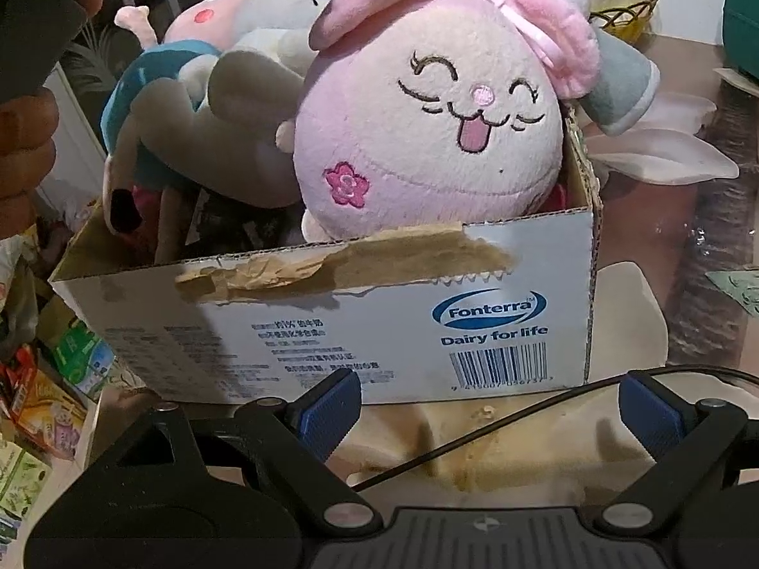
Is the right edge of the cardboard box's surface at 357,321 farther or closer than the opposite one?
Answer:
Closer.
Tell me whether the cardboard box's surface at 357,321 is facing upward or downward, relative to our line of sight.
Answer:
Down.
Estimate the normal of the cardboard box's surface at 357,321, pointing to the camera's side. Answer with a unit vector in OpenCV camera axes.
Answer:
(-0.12, 0.76, -0.64)
